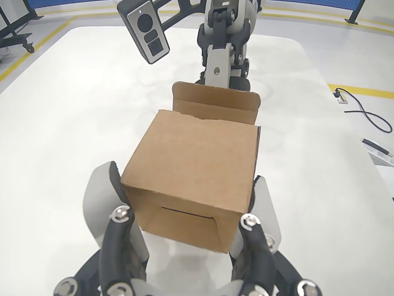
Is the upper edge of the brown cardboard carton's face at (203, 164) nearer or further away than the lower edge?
Further away.
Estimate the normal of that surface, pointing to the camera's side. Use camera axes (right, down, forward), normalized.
x=-0.01, y=-0.65, z=-0.76
